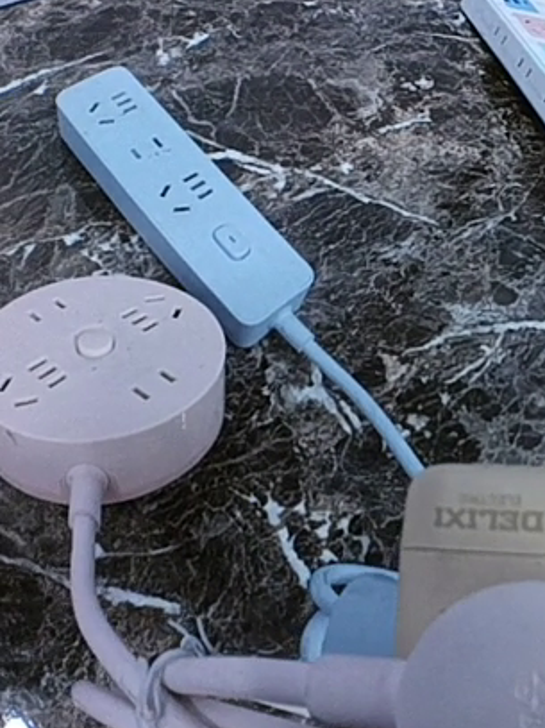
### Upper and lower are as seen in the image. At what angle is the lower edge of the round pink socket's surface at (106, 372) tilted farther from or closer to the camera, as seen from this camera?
47 deg closer

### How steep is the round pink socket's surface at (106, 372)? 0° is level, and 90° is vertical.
24 deg

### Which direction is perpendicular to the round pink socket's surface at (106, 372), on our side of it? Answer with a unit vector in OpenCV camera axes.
[0.18, -0.74, -0.65]

